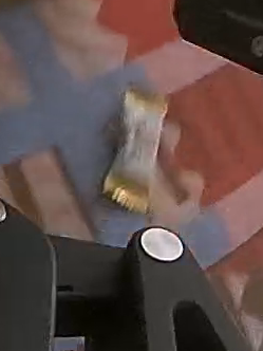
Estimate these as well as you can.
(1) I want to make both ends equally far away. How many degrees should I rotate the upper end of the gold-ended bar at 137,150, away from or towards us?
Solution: turn it 30° towards us
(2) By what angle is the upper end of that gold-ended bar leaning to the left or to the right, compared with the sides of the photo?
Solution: 13° right
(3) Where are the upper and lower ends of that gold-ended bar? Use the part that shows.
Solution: 150,90 and 122,211
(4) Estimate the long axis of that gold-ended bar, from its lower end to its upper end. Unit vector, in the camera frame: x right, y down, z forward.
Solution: [0.19, -0.86, 0.47]
